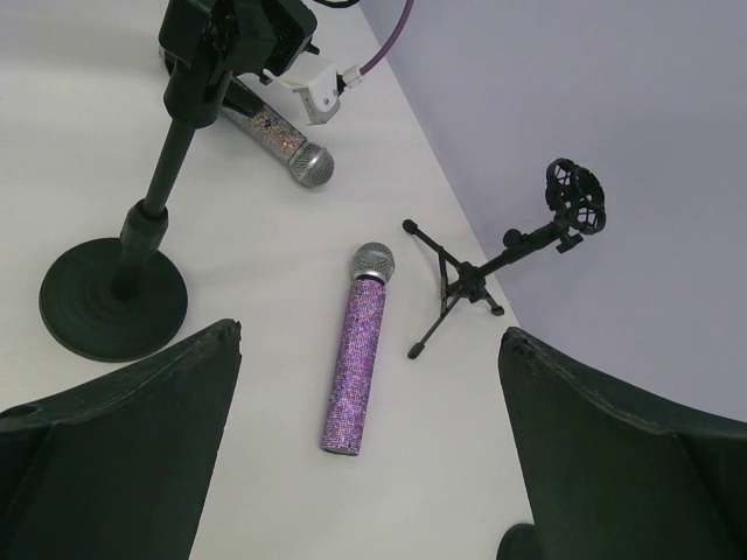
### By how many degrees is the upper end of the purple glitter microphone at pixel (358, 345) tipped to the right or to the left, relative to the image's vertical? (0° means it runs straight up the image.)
10° to the right

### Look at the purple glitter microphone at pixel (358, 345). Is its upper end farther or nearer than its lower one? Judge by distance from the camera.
farther

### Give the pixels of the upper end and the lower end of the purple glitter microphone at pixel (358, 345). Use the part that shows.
(376, 242) and (339, 453)

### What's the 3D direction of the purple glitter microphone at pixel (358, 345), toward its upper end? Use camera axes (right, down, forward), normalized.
(0.14, -0.85, 0.50)

